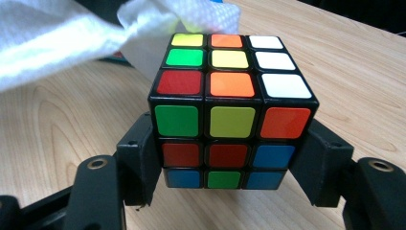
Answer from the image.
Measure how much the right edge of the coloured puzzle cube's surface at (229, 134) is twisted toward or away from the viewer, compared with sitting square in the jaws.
1° toward

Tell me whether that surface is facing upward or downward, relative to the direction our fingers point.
Down

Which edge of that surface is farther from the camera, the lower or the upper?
Lower

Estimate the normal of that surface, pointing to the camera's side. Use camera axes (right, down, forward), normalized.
(-0.01, 0.61, -0.79)

